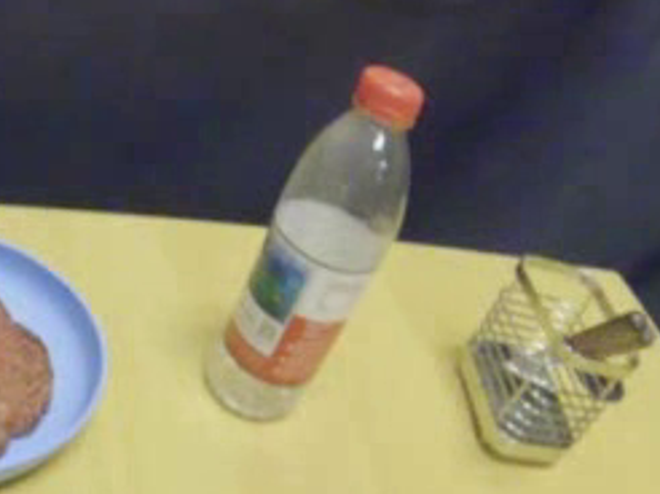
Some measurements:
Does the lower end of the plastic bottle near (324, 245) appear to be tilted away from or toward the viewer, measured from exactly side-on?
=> Away from the viewer.
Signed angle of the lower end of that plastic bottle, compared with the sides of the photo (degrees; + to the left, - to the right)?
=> 25
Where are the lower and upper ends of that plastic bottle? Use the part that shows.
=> (233, 412) and (394, 72)
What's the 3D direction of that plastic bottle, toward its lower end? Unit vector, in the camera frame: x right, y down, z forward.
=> (-0.40, 0.82, 0.40)
